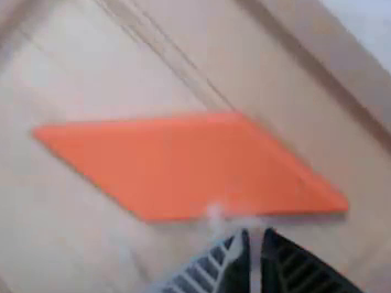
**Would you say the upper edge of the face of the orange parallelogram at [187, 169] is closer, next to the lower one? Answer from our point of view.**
Yes.

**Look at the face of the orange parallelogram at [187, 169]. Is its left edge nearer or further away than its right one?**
Further away.

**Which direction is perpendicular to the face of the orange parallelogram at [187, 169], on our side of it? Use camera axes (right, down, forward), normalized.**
(-0.21, 0.22, -0.95)

